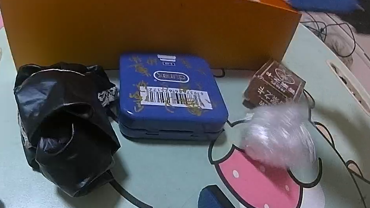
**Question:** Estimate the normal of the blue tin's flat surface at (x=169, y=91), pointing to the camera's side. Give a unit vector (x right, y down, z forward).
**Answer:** (0.26, -0.68, -0.68)

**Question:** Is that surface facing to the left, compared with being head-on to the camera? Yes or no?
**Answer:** No

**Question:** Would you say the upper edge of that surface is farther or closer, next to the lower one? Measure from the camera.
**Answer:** Farther

